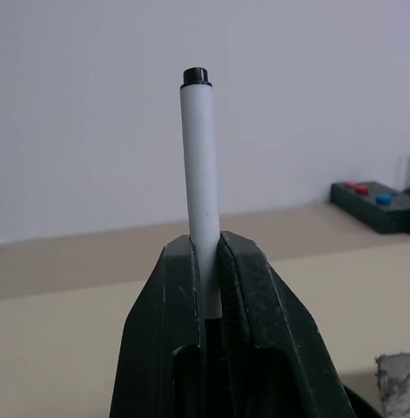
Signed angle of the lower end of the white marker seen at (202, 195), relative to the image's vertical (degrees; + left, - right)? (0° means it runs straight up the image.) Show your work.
Ends: lower (211, 319); upper (193, 67)
Result: -4
